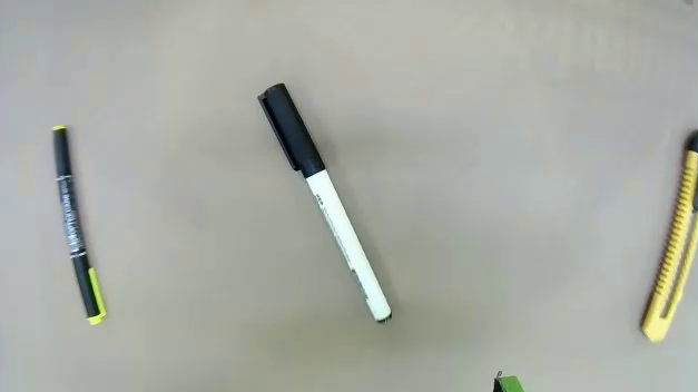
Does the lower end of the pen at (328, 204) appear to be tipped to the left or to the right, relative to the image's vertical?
To the right.

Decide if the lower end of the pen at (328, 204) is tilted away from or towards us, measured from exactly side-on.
Away from us.

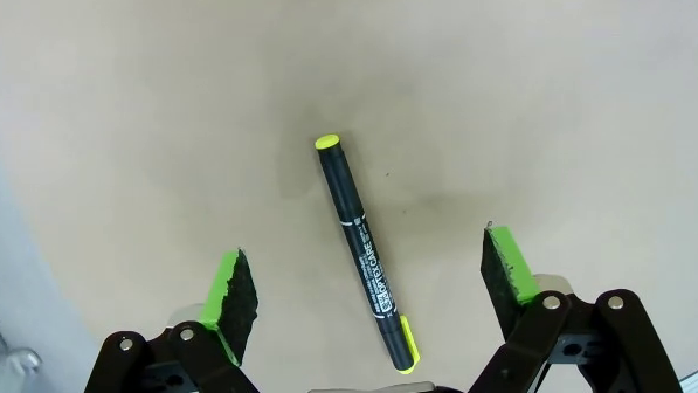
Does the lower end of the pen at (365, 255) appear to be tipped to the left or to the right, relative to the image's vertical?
To the right.

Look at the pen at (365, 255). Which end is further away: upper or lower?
The lower end.

